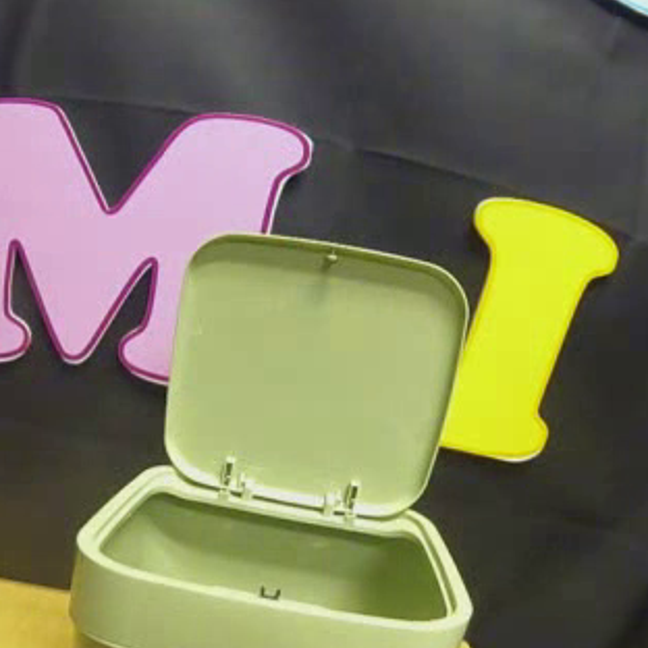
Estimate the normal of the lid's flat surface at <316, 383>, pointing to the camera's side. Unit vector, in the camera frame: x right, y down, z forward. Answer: x=-0.06, y=0.08, z=-0.99
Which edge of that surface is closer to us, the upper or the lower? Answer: upper
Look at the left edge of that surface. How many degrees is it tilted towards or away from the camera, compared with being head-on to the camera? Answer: 4° away
